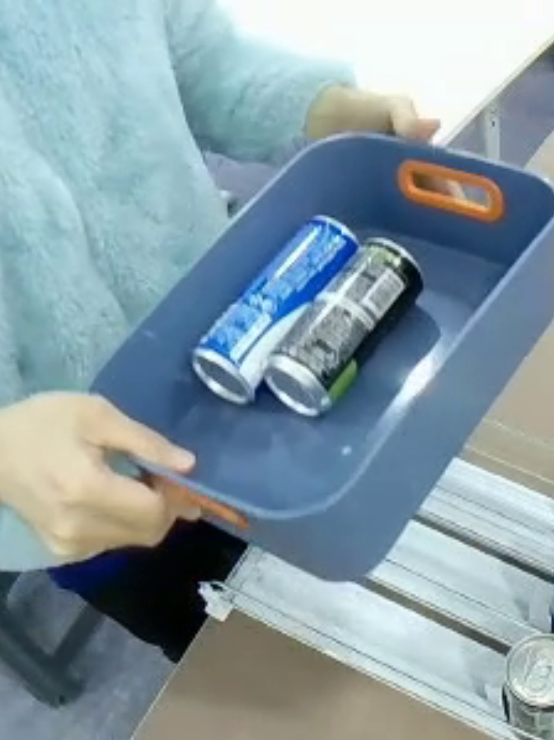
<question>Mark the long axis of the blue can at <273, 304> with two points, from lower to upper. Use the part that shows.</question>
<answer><208, 388> and <340, 222></answer>
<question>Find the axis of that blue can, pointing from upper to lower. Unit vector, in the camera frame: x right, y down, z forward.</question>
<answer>(-0.57, 0.76, -0.31)</answer>
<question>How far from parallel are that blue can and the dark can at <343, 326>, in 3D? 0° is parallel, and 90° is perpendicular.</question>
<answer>3 degrees</answer>
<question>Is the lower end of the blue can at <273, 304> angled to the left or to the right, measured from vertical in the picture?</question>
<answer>To the left</answer>
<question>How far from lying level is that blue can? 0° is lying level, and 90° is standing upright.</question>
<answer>6 degrees</answer>
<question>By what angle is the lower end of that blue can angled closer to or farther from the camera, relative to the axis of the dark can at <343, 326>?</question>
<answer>2 degrees farther from the camera</answer>
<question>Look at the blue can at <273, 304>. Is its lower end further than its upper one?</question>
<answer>No</answer>
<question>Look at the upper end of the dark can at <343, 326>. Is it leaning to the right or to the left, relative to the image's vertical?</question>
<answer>To the right</answer>
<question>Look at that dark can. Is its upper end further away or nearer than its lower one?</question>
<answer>Further away</answer>
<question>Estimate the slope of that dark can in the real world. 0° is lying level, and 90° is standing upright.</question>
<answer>4 degrees</answer>
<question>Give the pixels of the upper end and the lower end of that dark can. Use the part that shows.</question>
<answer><405, 251> and <282, 401></answer>
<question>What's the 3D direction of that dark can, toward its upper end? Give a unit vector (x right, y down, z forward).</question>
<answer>(0.59, -0.73, 0.34)</answer>
